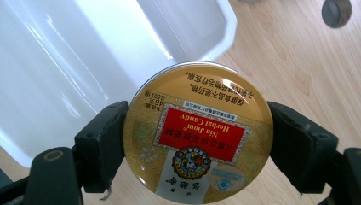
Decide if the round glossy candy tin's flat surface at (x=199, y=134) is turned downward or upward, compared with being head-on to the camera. downward
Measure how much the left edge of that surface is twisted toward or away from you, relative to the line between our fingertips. toward me by 1°
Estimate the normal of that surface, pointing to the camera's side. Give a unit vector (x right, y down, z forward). (0.02, 0.22, -0.98)
